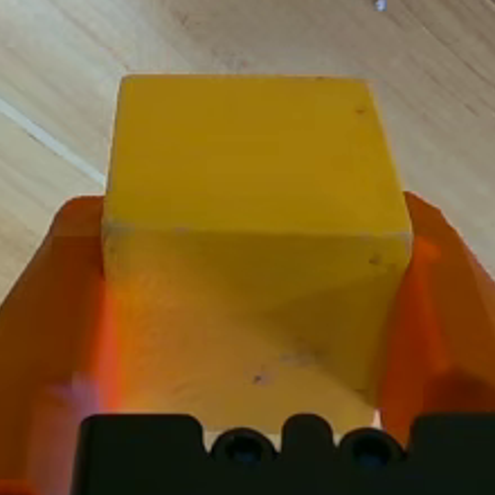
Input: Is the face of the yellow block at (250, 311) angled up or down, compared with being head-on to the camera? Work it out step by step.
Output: Normal (right, down, forward): (0.01, 0.67, -0.74)
Result: down
